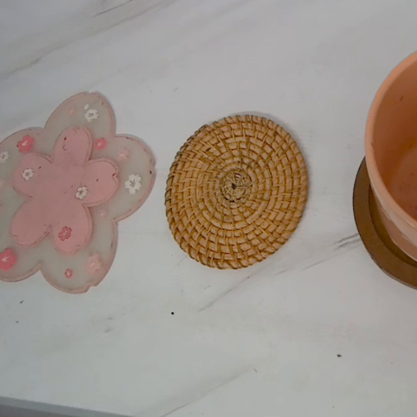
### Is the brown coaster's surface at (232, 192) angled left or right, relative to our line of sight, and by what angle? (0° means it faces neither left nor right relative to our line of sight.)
Left by 24 degrees.

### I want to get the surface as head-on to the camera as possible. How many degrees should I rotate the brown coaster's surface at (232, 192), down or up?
Turn it down by 18 degrees.

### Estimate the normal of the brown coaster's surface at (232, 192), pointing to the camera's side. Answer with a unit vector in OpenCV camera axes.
[-0.44, -0.26, -0.86]

